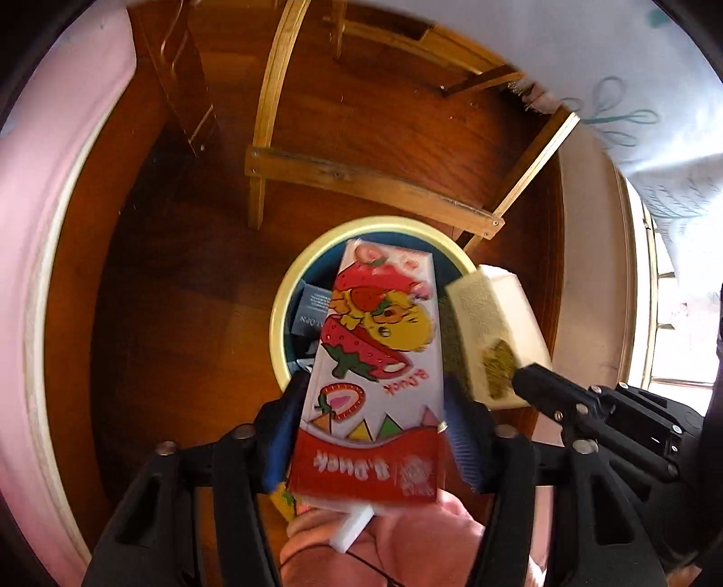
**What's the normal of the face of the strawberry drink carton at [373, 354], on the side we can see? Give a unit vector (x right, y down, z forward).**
(0.05, -0.67, -0.74)

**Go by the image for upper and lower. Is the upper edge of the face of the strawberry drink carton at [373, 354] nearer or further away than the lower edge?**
further away

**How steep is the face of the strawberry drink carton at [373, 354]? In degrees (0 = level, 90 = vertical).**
41°

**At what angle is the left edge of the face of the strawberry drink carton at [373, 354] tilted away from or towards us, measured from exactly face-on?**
towards by 5°

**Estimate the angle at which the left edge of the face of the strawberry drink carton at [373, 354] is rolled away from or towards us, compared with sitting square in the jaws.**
towards by 4°

